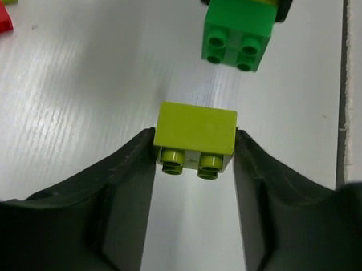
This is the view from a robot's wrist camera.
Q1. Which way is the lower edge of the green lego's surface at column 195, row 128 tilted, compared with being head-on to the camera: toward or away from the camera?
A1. toward the camera

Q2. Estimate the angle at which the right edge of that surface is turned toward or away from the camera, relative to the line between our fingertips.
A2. away from the camera by 4 degrees

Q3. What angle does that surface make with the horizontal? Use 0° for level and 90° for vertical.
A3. 21 degrees

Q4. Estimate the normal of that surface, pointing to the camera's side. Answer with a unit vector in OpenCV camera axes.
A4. (-0.01, -0.24, -0.97)

